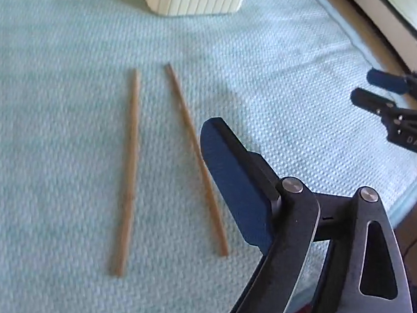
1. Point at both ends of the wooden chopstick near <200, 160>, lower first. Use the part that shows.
<225, 256> and <168, 63>
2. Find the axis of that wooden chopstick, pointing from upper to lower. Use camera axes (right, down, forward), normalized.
[0.31, 0.89, -0.32]
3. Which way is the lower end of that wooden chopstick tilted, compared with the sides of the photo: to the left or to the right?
right
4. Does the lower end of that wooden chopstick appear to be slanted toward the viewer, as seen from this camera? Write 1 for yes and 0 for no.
1
